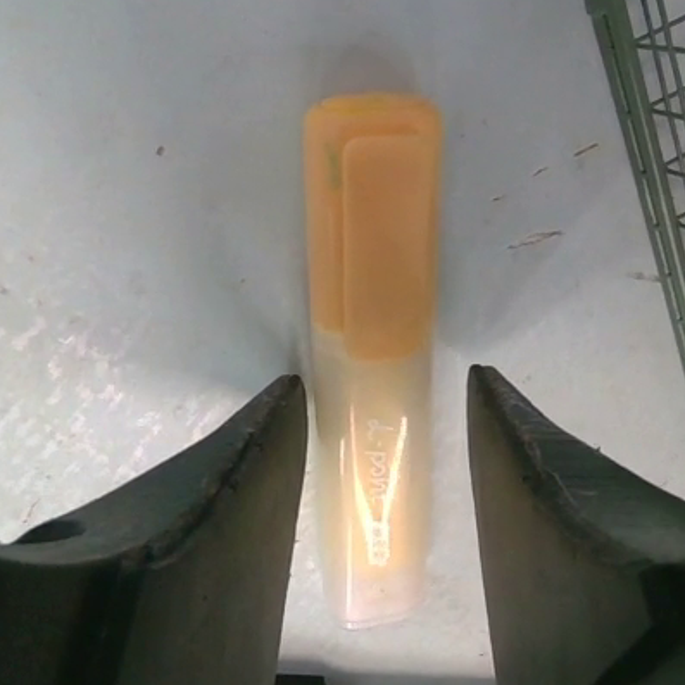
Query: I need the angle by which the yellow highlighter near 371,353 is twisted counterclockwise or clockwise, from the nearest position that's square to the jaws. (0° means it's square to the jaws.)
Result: 0 degrees.
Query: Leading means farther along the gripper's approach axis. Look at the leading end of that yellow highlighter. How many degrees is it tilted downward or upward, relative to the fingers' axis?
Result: 66 degrees up.
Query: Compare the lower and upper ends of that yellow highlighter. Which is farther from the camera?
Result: Lower.
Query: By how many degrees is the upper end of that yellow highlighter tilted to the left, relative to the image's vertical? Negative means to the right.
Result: 1
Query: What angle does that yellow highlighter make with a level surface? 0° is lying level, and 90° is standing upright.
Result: 1 degree.
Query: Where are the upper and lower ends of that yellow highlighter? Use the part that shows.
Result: 367,94 and 376,627
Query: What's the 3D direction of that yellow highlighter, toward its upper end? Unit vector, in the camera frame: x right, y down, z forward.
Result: [-0.03, -0.86, -0.50]
